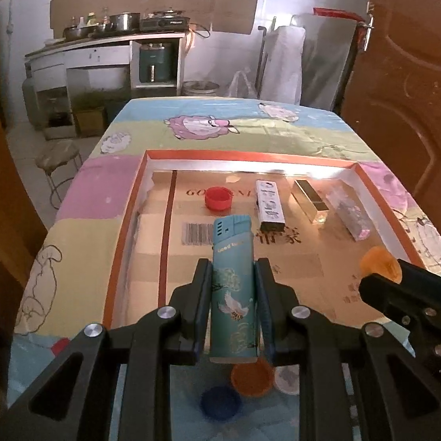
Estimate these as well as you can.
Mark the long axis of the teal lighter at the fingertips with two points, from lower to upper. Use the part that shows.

(234,363) and (233,214)

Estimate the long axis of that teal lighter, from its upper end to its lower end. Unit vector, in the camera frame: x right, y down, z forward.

x=-0.02, y=0.87, z=-0.50

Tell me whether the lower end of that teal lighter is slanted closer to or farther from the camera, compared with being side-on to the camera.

Closer.

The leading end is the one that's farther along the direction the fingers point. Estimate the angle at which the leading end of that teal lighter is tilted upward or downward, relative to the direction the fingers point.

Up by 40 degrees.

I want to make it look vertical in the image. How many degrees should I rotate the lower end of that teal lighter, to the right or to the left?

Turn it left by 1 degree.

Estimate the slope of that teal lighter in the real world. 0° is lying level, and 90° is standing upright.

13 degrees.

